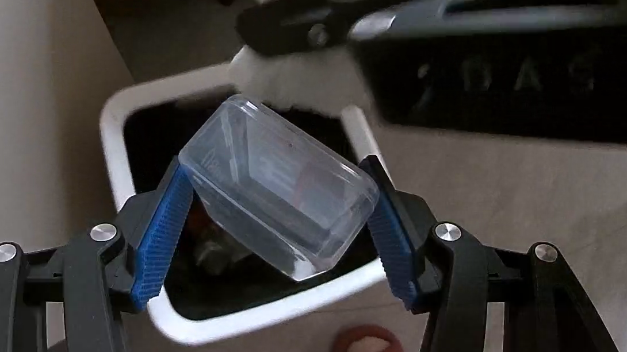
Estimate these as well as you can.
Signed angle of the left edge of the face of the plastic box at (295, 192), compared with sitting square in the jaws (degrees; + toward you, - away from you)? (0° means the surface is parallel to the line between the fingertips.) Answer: 6
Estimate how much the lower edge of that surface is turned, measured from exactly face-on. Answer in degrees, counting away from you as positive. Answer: -13
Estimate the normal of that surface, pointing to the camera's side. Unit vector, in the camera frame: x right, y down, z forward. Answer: (0.22, -0.27, -0.94)
